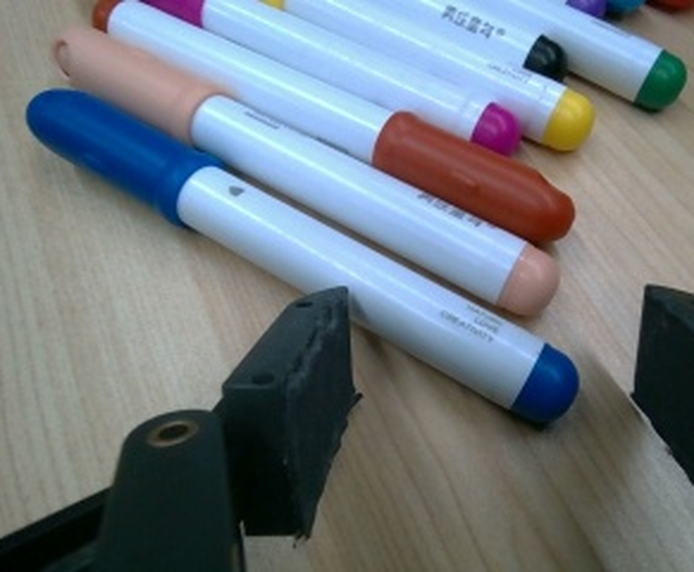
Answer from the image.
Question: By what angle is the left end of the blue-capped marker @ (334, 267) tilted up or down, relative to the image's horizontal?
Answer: Up by 29 degrees

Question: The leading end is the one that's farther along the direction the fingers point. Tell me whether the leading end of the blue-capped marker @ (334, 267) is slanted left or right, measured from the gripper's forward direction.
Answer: Left

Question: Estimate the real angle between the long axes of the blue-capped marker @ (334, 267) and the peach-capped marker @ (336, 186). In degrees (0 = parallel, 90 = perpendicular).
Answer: 1 degree

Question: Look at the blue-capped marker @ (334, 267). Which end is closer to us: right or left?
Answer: The right end

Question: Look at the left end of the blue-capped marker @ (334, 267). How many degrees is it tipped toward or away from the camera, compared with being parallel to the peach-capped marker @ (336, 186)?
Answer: Toward the camera by 1 degree

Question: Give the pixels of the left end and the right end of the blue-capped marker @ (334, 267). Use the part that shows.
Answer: (32, 99) and (573, 400)

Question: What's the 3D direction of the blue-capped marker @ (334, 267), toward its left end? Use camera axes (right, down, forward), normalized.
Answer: [-0.83, -0.47, 0.30]

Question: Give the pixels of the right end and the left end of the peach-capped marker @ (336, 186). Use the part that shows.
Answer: (551, 298) and (56, 41)

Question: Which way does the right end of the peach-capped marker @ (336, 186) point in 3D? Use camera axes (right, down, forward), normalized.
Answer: [0.83, 0.47, -0.31]

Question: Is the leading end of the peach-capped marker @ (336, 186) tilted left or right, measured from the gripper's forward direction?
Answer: Left

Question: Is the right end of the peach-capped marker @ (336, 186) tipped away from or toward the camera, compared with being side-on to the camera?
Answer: Toward the camera

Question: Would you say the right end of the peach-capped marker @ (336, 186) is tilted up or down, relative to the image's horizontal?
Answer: Down

